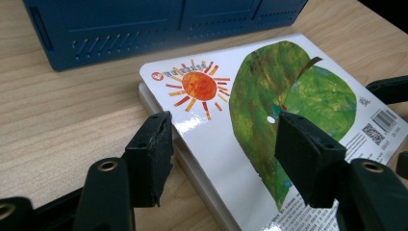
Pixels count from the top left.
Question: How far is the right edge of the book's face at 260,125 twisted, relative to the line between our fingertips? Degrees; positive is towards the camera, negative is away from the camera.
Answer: -14

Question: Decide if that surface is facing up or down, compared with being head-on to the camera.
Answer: up

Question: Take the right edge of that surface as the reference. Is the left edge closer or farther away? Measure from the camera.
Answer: closer

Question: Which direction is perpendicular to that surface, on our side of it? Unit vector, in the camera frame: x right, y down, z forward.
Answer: x=0.24, y=-0.55, z=-0.80

